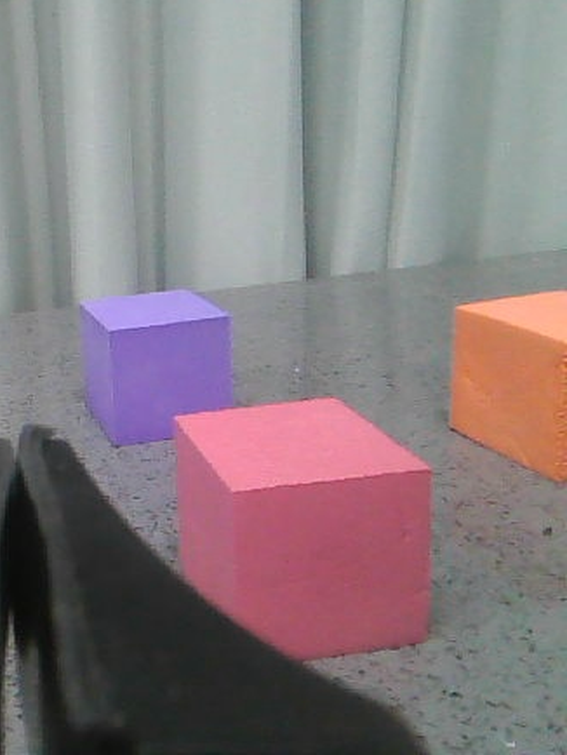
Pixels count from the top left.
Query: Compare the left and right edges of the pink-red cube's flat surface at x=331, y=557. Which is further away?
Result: Right
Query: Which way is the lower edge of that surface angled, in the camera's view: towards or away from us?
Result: Away
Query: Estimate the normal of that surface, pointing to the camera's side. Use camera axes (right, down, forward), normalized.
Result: x=0.36, y=0.32, z=-0.88
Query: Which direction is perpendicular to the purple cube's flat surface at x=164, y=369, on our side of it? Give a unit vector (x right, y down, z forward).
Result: x=0.42, y=0.31, z=-0.85
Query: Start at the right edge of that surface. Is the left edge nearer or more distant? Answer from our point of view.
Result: Nearer
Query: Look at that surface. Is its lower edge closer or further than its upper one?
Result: Further
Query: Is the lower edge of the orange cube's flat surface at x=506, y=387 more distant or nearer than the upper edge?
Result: More distant
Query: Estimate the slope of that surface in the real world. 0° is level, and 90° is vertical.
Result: 89°
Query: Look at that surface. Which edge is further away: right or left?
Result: Left
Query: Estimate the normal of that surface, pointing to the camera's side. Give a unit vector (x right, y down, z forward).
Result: x=-0.88, y=0.18, z=-0.44
